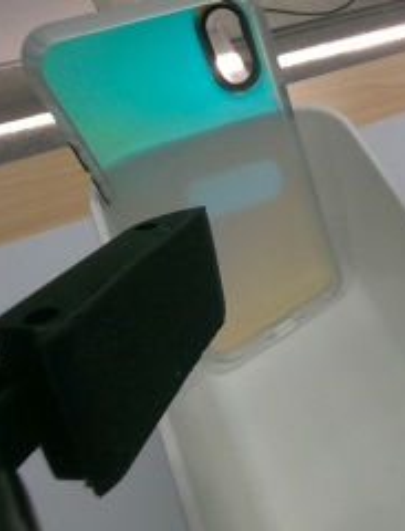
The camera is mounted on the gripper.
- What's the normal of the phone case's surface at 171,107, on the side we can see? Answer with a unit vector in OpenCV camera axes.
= x=0.21, y=0.63, z=-0.75
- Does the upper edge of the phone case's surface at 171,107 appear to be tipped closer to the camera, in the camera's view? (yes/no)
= Yes.
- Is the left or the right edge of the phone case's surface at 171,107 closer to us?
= Left.
